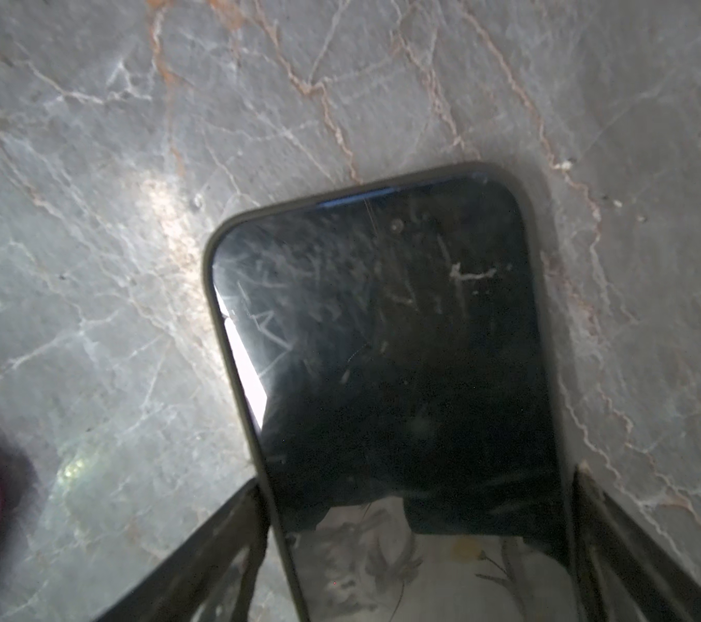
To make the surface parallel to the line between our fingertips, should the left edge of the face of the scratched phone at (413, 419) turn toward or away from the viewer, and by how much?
turn it toward the viewer by 1°

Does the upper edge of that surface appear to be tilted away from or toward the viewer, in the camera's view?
toward

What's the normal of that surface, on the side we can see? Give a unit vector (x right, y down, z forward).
(-0.19, 0.21, -0.96)

